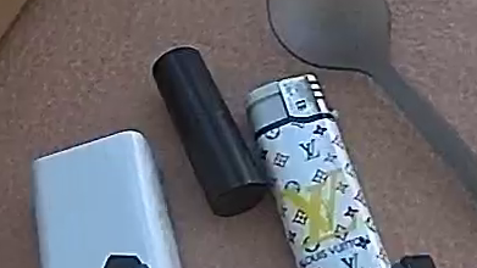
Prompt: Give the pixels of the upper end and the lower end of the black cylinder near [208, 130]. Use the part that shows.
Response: [168, 50] and [249, 210]

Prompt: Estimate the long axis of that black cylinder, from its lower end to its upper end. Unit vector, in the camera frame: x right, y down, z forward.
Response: x=-0.41, y=-0.78, z=0.48

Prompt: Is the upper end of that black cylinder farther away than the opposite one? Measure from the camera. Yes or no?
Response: Yes.

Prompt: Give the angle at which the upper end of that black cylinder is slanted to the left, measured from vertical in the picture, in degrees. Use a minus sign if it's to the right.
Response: 27

